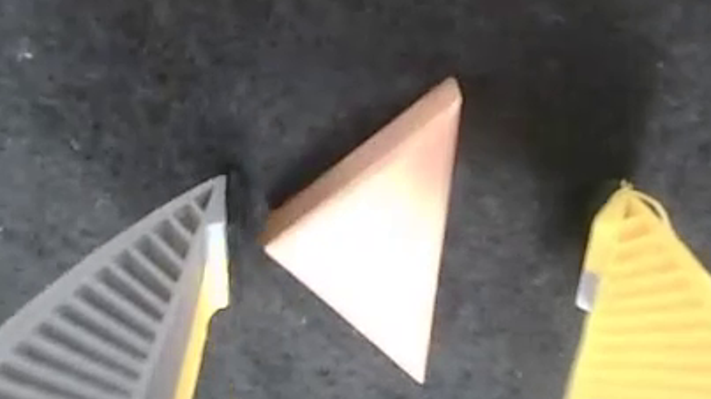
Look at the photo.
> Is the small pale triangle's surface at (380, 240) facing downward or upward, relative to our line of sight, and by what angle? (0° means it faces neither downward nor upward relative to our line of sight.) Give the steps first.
Normal (right, down, forward): [0.06, 0.58, -0.81]
Result: downward by 38 degrees
